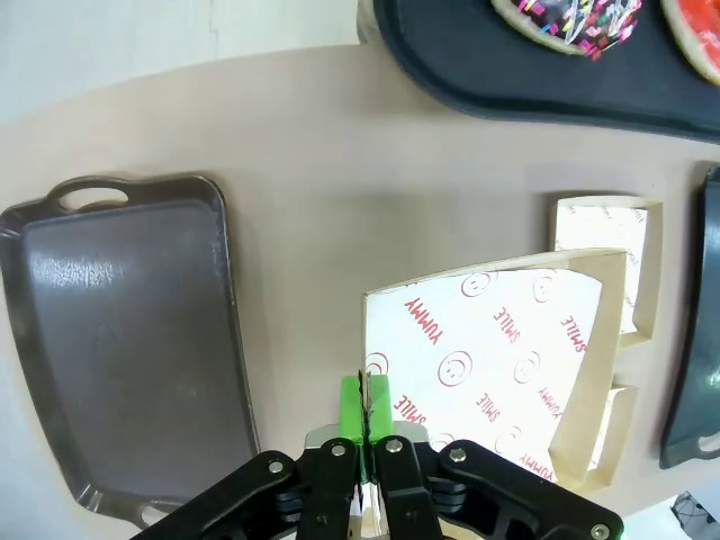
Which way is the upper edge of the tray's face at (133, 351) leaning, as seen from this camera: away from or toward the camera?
Toward the camera
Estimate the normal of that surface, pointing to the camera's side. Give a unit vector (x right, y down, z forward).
(0.01, 0.19, -0.98)
